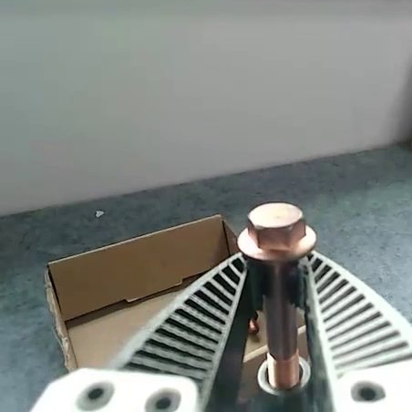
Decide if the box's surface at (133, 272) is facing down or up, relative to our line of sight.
Down
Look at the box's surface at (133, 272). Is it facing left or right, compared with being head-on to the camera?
Right
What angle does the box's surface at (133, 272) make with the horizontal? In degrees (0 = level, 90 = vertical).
67°
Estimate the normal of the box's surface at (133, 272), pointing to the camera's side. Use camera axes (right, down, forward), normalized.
(0.37, 0.16, -0.91)
